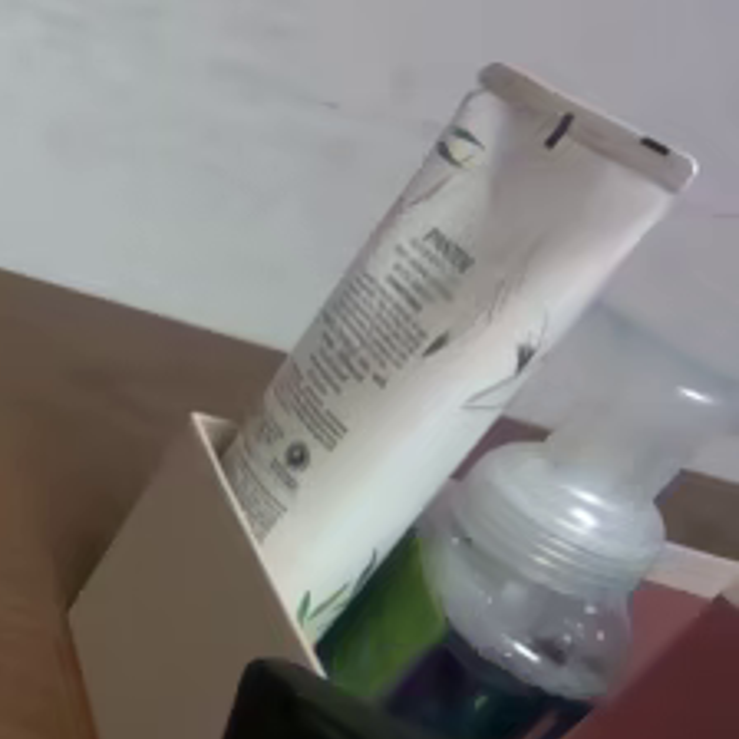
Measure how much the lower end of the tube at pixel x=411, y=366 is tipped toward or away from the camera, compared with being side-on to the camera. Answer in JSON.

{"direction": "away", "degrees": 8}

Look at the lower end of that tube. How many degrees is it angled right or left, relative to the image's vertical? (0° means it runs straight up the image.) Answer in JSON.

{"direction": "left", "degrees": 33}

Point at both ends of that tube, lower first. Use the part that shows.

x=253, y=604 and x=591, y=93

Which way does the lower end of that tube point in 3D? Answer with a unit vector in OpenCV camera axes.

x=-0.48, y=0.87, z=0.14

